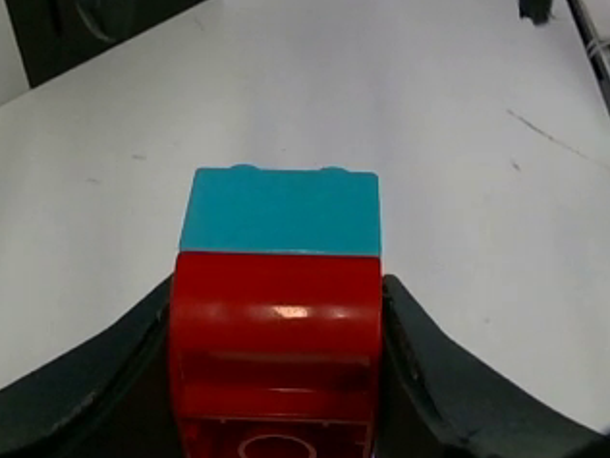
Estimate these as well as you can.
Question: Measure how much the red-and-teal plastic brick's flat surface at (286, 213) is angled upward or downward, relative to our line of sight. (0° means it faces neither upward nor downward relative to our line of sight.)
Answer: Upward by 39 deg.

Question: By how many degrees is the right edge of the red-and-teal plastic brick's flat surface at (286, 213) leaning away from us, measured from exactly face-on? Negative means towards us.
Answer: -1

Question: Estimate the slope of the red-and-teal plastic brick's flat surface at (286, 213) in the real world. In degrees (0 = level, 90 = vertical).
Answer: 5 deg.

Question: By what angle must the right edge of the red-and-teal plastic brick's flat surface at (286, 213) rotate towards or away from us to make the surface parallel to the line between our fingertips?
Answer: Turn it towards us by 1 deg.

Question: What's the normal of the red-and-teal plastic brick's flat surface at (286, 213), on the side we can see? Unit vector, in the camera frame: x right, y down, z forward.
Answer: x=0.01, y=-0.61, z=-0.79

